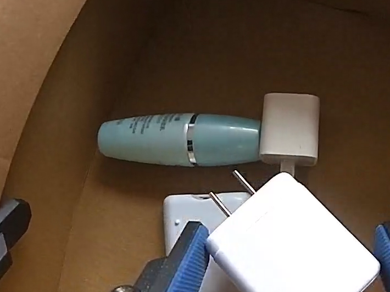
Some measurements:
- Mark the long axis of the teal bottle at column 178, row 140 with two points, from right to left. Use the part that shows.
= column 261, row 145 and column 97, row 135
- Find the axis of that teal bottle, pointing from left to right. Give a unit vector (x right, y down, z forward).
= [0.95, 0.06, -0.29]
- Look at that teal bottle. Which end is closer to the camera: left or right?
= right
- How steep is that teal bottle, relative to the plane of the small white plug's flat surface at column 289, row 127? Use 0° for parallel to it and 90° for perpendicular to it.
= 1 degree
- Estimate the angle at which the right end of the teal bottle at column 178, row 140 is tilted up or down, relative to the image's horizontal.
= down by 3 degrees
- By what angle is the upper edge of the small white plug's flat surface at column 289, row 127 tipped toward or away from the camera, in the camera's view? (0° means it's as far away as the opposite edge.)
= away by 15 degrees
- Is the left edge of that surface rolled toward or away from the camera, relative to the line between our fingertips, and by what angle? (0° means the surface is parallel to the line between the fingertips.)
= away by 1 degree
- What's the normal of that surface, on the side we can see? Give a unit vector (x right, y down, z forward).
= [-0.30, -0.21, -0.93]
